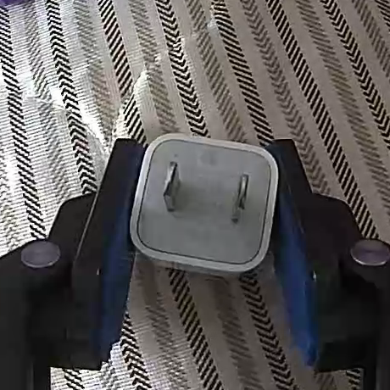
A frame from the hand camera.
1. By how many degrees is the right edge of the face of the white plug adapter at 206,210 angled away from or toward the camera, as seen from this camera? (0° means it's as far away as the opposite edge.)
1° away
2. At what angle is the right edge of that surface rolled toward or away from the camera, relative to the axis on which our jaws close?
0°
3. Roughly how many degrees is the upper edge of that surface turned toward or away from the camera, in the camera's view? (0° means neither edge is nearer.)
5° away
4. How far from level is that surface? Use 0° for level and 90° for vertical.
4°
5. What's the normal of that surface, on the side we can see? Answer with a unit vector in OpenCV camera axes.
x=0.00, y=-0.12, z=-0.99
